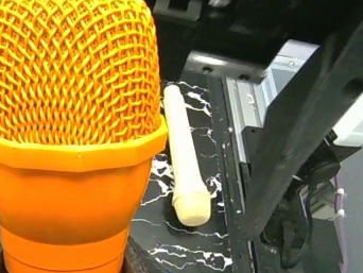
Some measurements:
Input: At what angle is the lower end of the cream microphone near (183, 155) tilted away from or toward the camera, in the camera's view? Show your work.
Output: Ends: lower (196, 226); upper (171, 85)
Axis, upper to lower (right, down, forward): [0.14, 0.72, -0.68]
Result: toward the camera by 41°
